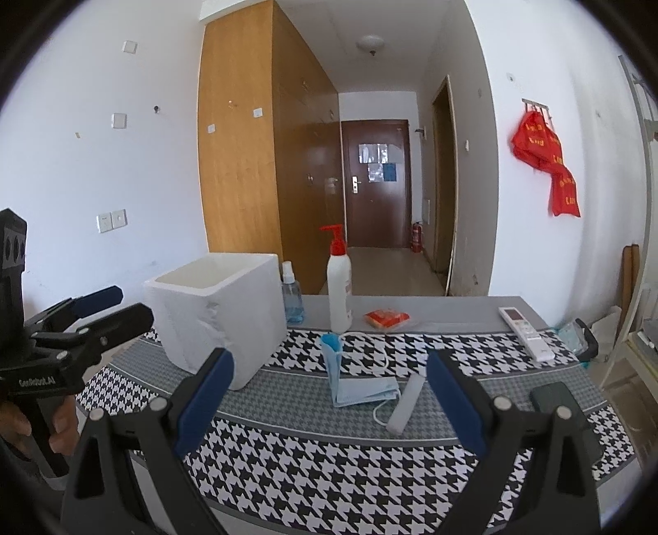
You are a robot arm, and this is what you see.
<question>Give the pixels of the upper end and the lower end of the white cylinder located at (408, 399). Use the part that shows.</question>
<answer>(423, 364) and (391, 433)</answer>
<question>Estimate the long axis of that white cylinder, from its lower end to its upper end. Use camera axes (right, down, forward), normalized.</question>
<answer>x=0.53, y=-0.26, z=0.81</answer>
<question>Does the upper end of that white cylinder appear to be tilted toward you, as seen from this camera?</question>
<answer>No</answer>
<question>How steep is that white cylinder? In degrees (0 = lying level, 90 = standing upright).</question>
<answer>2°</answer>
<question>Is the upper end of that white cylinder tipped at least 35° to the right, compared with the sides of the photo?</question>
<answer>No</answer>
